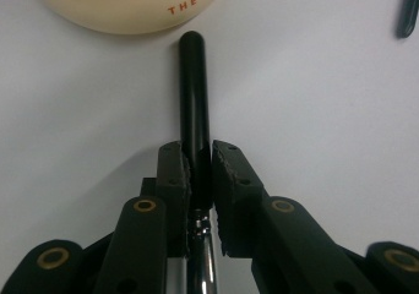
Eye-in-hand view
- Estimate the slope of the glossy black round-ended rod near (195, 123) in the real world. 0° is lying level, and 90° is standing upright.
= 2°
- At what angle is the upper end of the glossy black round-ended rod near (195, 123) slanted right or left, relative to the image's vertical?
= left by 4°
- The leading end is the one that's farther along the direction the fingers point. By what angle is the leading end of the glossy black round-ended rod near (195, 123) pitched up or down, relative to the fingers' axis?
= up by 65°
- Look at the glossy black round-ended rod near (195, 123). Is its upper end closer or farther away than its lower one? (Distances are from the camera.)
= farther away
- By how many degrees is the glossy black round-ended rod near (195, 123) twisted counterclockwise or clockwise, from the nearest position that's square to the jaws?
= counterclockwise by 3°
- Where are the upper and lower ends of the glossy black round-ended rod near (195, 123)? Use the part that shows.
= (189, 32) and (201, 209)
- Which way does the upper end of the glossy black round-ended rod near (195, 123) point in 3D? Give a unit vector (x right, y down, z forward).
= (-0.07, -0.99, 0.13)
